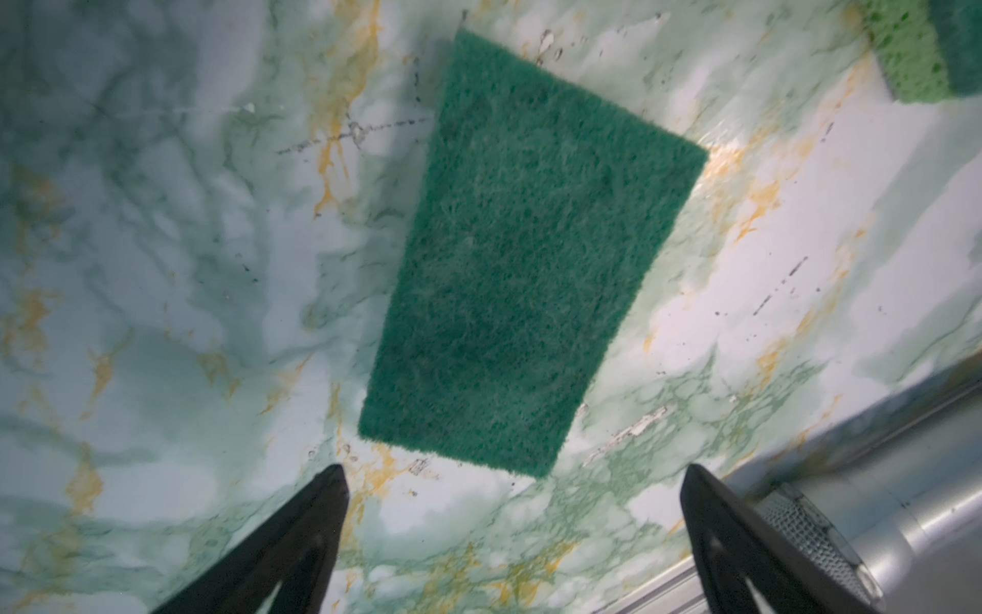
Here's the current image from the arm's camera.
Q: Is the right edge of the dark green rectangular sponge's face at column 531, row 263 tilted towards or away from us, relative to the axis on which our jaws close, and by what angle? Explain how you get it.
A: Normal (right, down, forward): (0.03, 0.44, -0.90)
Line between the fingertips: (1.00, 0.00, -0.05)
Result: Away from us by 4 degrees.
